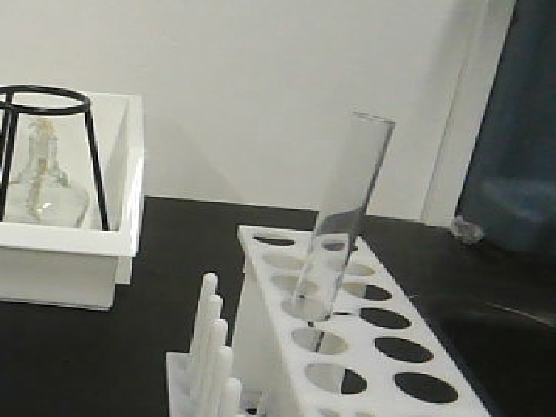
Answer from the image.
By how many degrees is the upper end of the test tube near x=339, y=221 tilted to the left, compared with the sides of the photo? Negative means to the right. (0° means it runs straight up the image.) -19
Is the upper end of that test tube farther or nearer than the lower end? Nearer.
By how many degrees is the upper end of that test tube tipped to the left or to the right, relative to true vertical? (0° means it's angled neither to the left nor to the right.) 4 degrees right.
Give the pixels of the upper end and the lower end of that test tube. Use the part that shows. x=375, y=116 and x=306, y=320
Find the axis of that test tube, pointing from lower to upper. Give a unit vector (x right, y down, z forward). (0.24, -0.90, -0.36)
